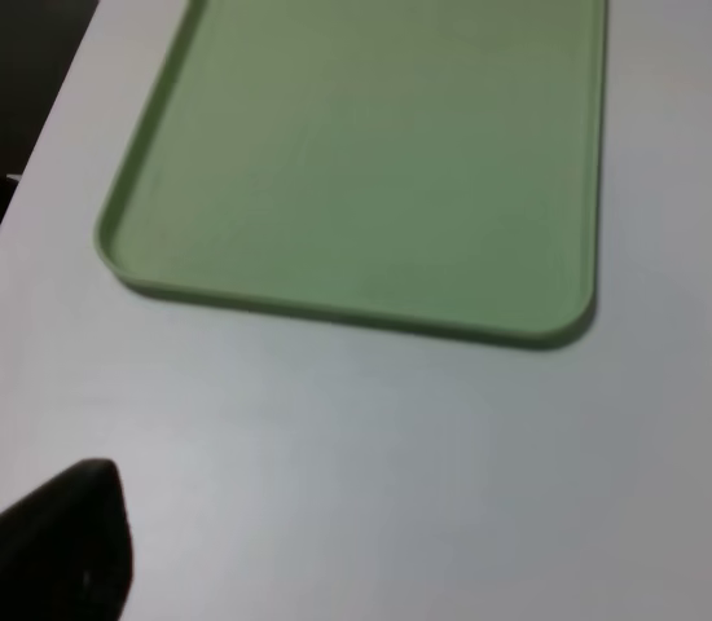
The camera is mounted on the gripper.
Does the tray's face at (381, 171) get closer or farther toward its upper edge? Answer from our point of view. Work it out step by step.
Normal (right, down, forward): (-0.05, -0.50, -0.86)
Result: farther
